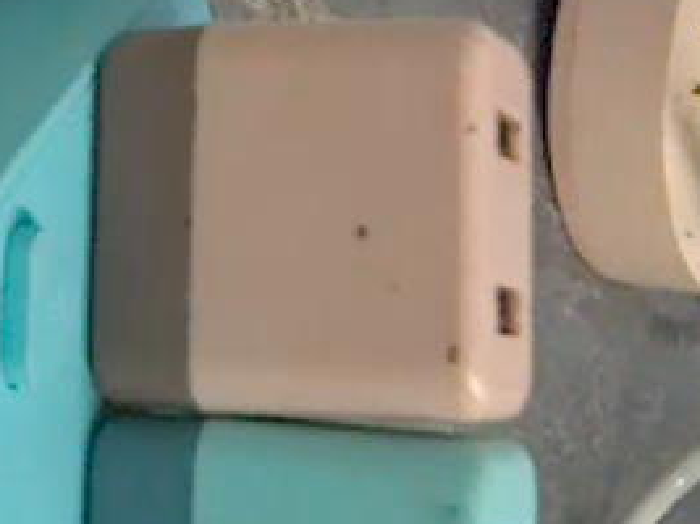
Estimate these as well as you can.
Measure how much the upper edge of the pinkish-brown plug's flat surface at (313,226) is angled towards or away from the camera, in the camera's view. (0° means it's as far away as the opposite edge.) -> 4° away from the camera
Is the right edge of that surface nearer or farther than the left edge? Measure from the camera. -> Nearer
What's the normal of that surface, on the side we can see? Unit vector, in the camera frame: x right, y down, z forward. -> (-0.16, -0.05, -0.99)
